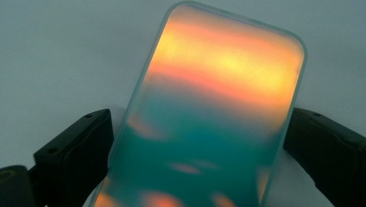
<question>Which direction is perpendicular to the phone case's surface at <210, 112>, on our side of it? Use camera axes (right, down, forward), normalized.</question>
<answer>x=0.01, y=-0.09, z=-1.00</answer>
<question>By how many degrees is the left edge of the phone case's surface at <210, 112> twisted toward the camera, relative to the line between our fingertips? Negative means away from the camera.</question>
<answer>0</answer>
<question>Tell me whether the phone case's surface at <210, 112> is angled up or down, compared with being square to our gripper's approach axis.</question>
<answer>up</answer>
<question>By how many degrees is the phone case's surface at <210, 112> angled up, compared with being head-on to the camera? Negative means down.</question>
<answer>2</answer>
